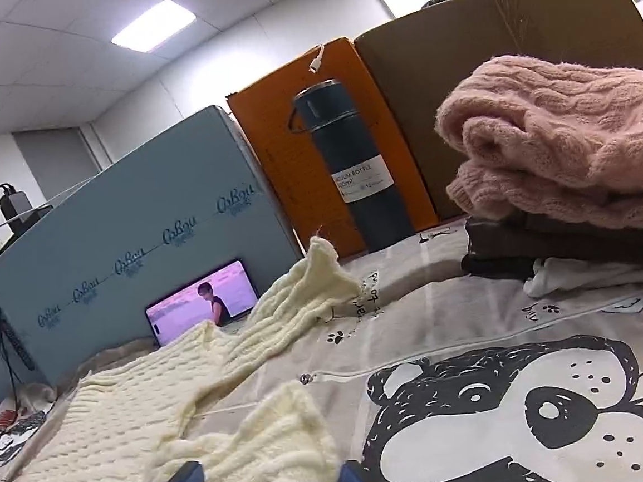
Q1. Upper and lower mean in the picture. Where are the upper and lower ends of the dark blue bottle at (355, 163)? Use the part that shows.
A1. (313, 85) and (392, 244)

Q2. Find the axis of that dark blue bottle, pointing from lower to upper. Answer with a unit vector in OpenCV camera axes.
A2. [-0.42, -0.89, -0.18]

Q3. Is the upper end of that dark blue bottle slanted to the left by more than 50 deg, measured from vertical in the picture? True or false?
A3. False.

